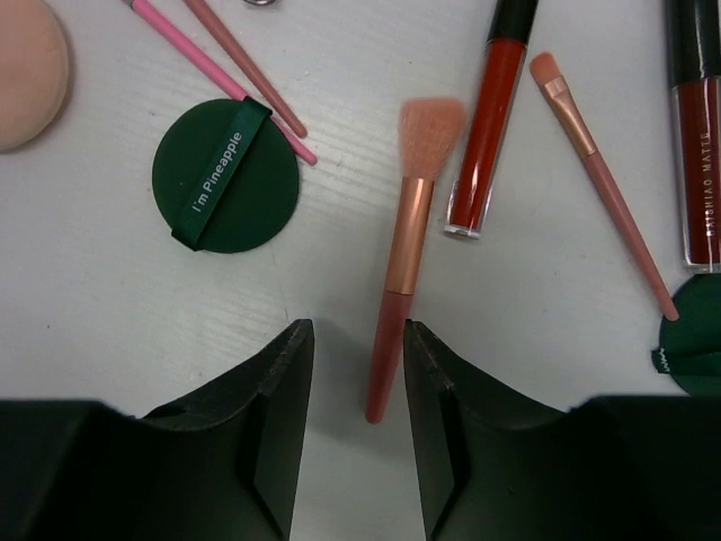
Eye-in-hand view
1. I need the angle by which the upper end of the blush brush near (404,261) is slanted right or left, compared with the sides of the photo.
right by 11 degrees
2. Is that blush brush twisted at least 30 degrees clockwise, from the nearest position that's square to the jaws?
no
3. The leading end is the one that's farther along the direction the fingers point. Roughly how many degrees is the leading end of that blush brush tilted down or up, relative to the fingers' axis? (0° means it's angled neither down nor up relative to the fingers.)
up by 48 degrees
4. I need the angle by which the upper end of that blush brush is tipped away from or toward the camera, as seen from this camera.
toward by 6 degrees
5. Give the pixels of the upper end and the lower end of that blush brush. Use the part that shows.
(435,96) and (372,423)
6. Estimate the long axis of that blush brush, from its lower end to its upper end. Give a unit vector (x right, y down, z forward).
x=0.18, y=-0.98, z=-0.13
